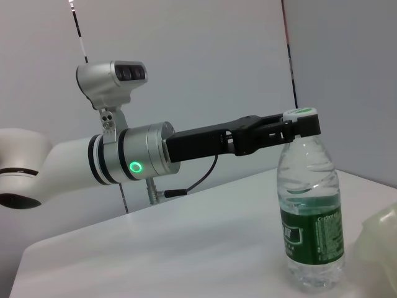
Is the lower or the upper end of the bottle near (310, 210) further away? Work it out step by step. Ends: upper (303, 135); lower (318, 291)
Axis, lower to upper (right, down, forward): (-0.13, -0.98, -0.13)
Result: the lower end
